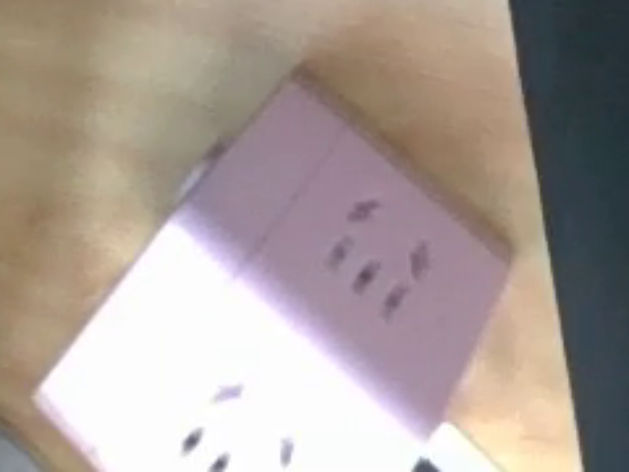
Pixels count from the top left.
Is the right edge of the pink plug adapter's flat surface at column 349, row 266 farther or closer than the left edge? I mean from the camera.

farther

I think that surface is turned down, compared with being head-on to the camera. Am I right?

nope

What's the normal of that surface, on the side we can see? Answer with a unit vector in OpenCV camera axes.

(0.52, -0.59, -0.62)

